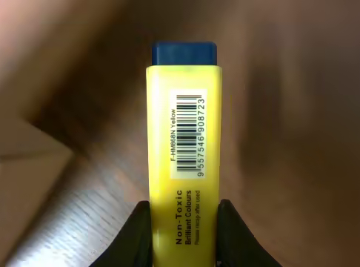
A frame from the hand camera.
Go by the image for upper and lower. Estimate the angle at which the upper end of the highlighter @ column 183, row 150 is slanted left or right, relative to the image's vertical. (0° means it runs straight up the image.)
left by 1°
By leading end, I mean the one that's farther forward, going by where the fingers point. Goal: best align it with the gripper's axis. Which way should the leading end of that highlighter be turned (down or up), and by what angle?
turn it down by 73°
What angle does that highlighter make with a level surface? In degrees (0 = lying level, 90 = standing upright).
8°
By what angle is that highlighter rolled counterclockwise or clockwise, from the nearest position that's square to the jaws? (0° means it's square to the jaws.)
counterclockwise by 1°
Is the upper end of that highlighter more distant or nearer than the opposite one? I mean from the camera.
nearer
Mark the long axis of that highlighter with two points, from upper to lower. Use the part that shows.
column 181, row 41 and column 185, row 266
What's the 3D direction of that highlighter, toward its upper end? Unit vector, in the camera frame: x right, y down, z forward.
(-0.02, -0.99, -0.13)
